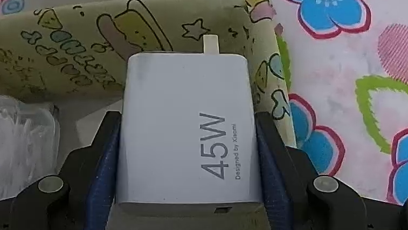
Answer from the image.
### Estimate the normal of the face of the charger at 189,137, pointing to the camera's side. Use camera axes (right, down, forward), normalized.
[0.04, -0.38, -0.92]

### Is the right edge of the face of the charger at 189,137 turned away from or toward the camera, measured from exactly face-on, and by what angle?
0 deg

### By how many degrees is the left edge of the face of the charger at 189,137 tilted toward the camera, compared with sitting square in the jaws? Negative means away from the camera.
-1

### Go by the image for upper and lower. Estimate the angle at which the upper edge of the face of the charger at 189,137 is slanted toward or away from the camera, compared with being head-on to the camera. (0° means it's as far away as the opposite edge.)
18 deg away from the camera

